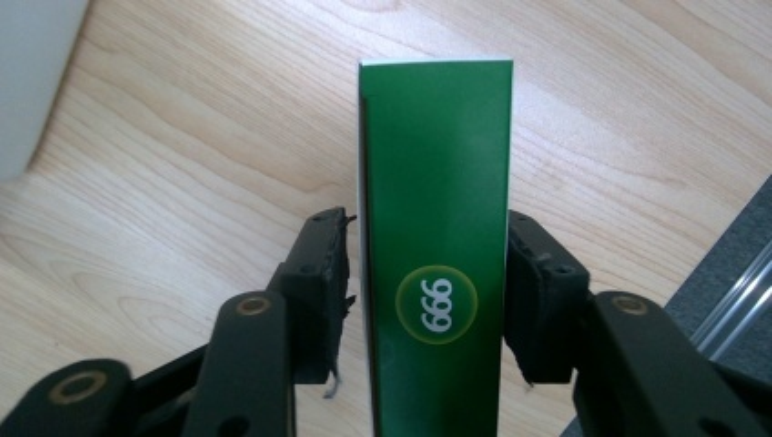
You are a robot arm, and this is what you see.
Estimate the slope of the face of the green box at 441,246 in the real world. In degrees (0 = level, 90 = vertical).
2°
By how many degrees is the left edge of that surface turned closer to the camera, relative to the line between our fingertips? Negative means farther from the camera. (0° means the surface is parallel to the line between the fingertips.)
-1
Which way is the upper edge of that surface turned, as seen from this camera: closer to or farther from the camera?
closer
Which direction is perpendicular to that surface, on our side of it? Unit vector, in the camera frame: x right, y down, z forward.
x=-0.01, y=0.23, z=-0.97
